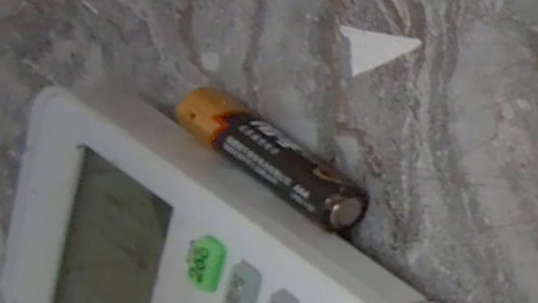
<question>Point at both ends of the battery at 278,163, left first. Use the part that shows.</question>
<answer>186,95 and 357,222</answer>
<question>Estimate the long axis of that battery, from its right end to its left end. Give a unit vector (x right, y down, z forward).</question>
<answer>x=-0.54, y=-0.48, z=0.69</answer>
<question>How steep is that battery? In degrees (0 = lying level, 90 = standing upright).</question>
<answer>1 deg.</answer>
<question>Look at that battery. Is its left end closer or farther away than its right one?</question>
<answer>Farther away.</answer>
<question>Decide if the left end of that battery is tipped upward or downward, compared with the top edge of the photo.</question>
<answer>Upward.</answer>
